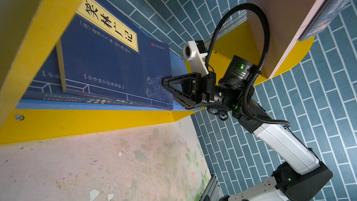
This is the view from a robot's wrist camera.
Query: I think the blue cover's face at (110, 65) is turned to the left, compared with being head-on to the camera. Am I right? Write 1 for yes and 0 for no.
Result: 0
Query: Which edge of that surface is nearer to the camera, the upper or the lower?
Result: Lower.
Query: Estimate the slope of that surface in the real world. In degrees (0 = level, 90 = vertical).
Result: 9 degrees.
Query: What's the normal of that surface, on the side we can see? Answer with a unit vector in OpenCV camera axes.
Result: [0.85, -0.25, -0.47]
